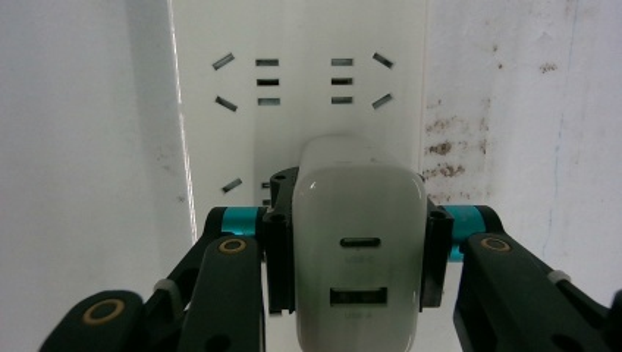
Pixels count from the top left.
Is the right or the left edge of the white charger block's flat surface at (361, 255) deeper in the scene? Right.
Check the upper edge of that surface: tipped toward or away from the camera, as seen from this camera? Toward.
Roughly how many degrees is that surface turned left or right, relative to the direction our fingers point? Right by 4 degrees.
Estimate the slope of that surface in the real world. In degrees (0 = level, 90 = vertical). 2 degrees.
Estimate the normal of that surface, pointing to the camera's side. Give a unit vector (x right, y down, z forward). (0.08, 0.24, -0.97)
